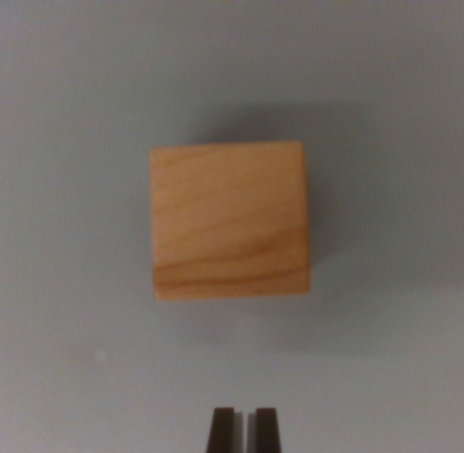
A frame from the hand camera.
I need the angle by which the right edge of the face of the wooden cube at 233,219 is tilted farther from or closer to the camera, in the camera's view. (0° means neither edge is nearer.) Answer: 1 deg closer to the camera
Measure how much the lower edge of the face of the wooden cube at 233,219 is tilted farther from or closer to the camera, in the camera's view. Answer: 0 deg
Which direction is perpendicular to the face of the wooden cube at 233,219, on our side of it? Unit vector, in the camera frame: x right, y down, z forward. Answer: [-0.03, 0.01, -1.00]
